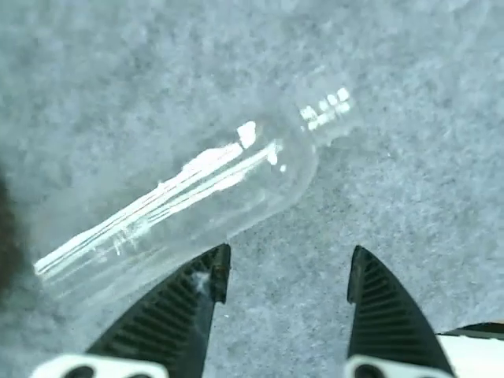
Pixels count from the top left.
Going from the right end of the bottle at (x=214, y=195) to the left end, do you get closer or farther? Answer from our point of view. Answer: Farther.
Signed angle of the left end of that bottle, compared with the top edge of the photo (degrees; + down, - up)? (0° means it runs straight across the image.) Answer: 35
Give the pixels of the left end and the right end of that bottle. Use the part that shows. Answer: (x=56, y=304) and (x=354, y=99)
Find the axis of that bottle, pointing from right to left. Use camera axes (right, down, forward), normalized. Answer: [-0.80, 0.54, 0.27]
